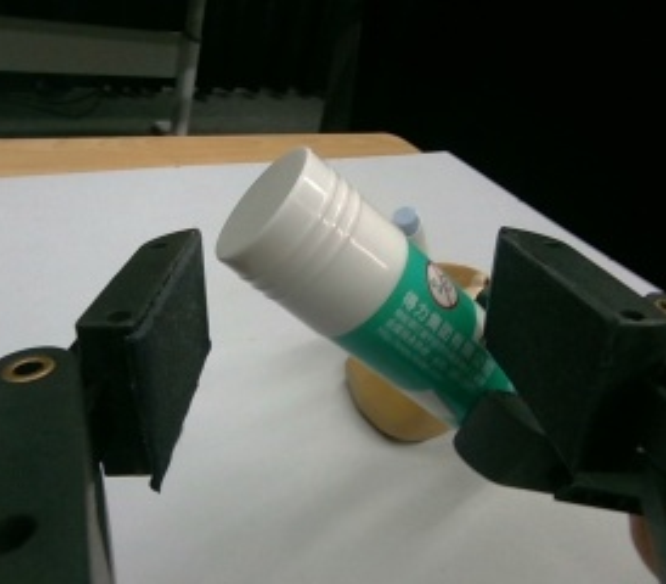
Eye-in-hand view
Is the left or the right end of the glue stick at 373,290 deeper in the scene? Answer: The right end
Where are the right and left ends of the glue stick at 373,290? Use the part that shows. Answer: 496,406 and 255,180
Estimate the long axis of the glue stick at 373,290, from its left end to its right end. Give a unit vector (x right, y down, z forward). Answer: x=0.67, y=0.60, z=0.44
